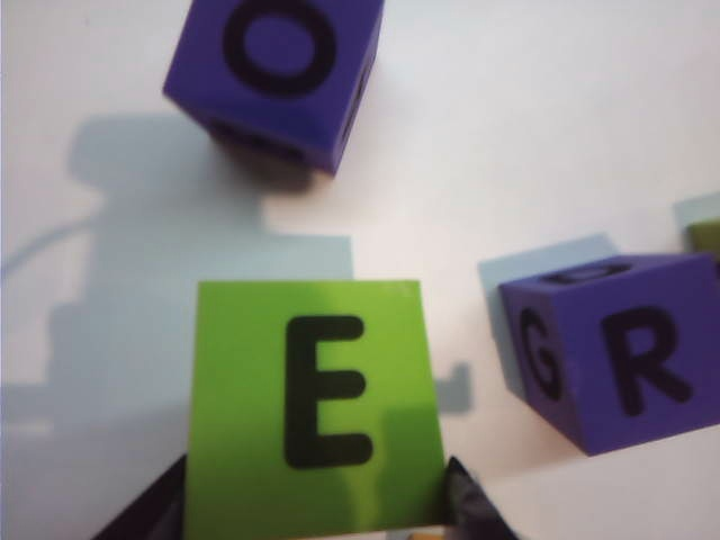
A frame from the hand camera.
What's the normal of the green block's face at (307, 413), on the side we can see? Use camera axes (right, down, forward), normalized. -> (0.20, -0.38, -0.90)
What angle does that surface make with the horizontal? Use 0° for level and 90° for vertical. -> 26 deg
